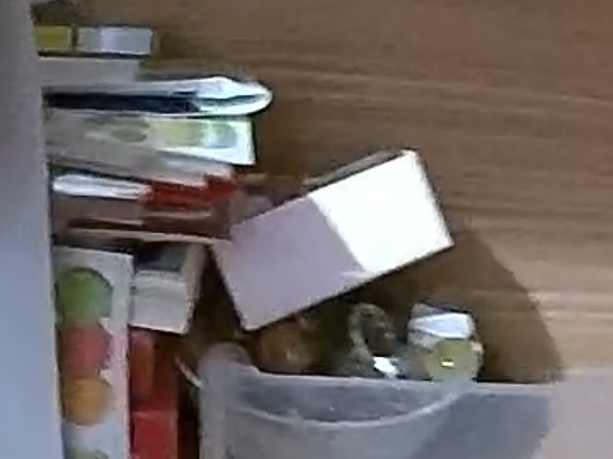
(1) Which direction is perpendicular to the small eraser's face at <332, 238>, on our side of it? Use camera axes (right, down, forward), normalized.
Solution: [0.03, 0.11, -0.99]
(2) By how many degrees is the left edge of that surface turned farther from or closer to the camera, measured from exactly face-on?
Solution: closer by 3°
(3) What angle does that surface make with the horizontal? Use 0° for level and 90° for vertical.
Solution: 72°
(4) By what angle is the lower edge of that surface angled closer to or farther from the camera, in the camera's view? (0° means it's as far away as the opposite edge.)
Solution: farther by 7°
